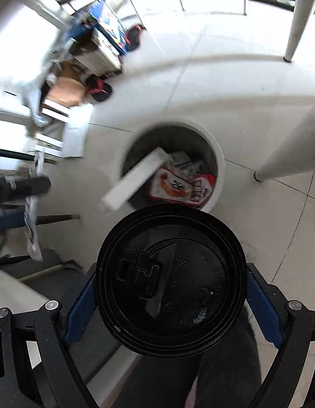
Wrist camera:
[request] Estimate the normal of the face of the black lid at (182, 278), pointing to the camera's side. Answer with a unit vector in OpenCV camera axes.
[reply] (-0.10, -0.37, -0.92)
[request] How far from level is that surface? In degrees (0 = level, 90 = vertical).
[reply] 24°
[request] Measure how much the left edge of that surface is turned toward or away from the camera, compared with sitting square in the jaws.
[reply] 2° away from the camera
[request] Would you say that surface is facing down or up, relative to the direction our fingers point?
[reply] Up
